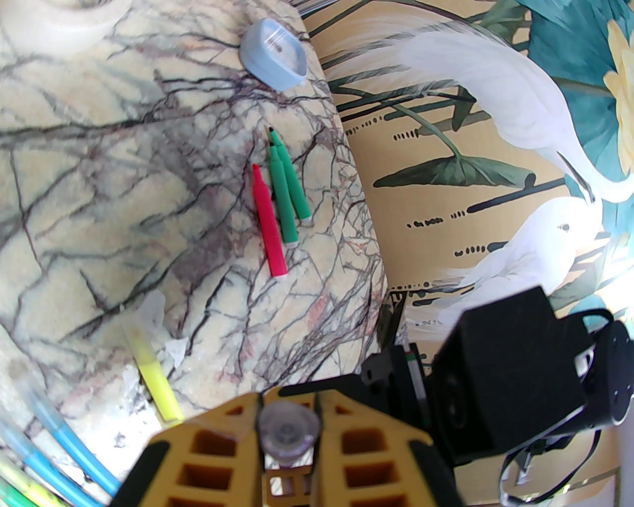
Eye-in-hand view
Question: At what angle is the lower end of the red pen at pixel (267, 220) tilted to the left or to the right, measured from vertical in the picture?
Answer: right by 13 degrees

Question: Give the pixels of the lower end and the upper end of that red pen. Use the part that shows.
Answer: (280, 276) and (254, 163)

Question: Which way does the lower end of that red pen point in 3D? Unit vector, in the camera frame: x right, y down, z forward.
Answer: [0.23, 0.97, 0.03]

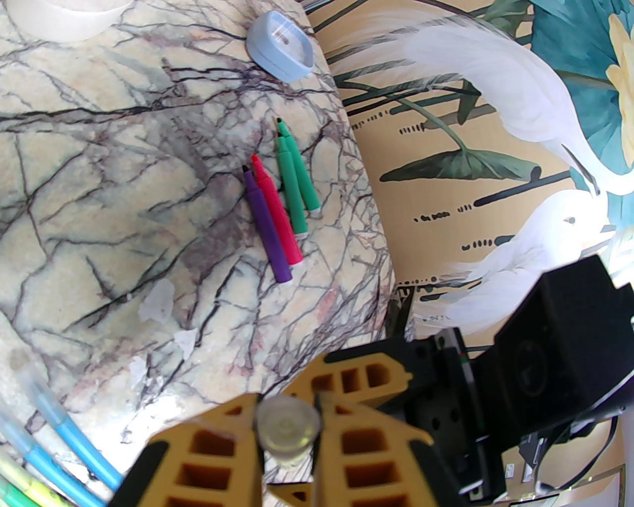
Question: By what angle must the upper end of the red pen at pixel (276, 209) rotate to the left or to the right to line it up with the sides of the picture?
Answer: turn it right by 22 degrees

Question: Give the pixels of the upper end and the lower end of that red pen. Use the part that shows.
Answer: (254, 154) and (297, 263)

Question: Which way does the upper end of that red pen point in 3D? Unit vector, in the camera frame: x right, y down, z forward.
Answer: [-0.35, -0.91, -0.25]

